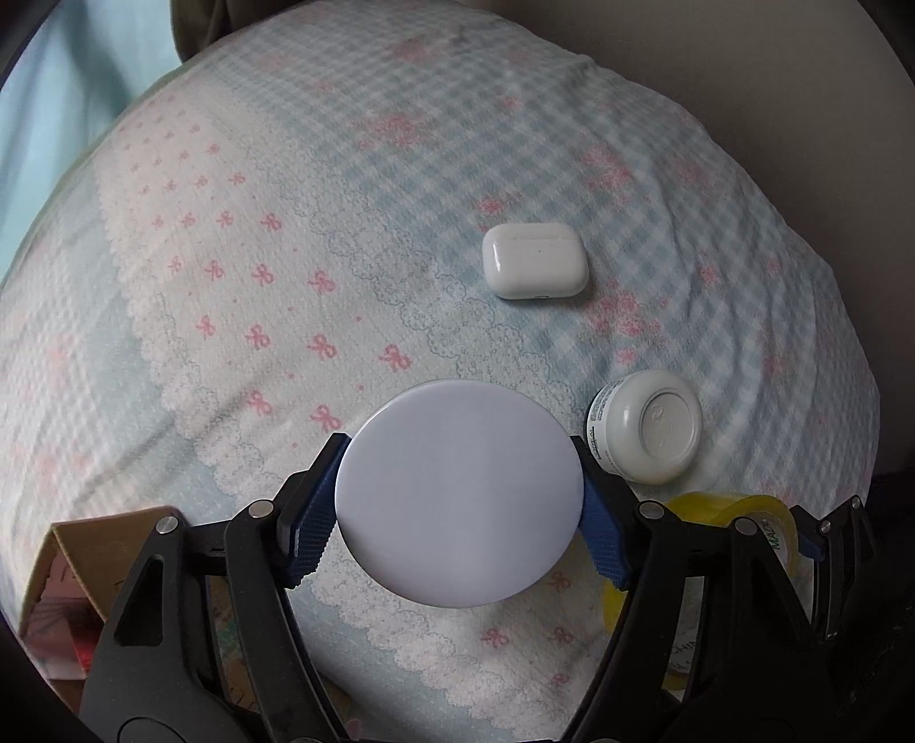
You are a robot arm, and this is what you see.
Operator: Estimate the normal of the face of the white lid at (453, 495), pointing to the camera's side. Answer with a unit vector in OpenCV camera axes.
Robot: [0.05, -0.17, -0.98]
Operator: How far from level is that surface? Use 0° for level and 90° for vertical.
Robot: 6°
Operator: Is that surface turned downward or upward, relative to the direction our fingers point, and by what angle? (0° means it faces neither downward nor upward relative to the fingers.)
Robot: up by 28°
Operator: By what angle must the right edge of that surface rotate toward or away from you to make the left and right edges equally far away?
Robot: turn it toward me by 2°
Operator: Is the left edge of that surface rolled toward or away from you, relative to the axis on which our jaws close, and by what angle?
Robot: toward by 2°
